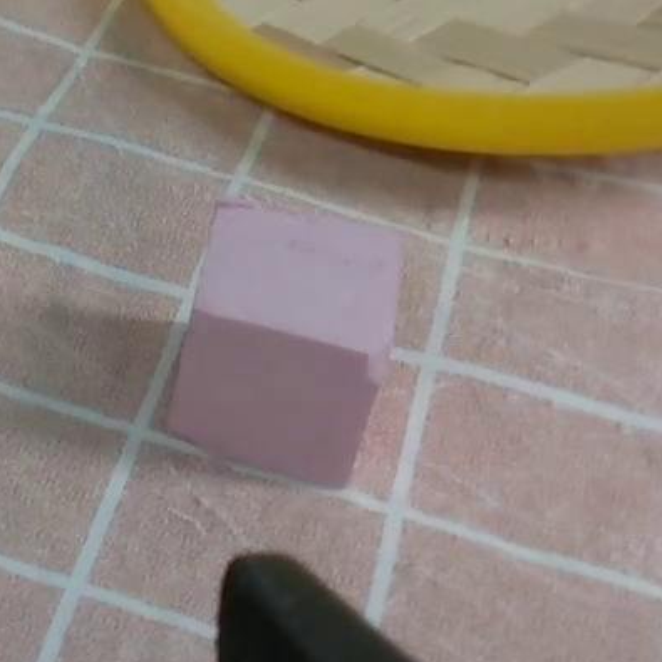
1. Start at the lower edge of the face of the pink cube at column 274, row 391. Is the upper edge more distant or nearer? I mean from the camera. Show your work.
Normal (right, down, forward): [-0.14, 0.63, -0.76]
Result: nearer
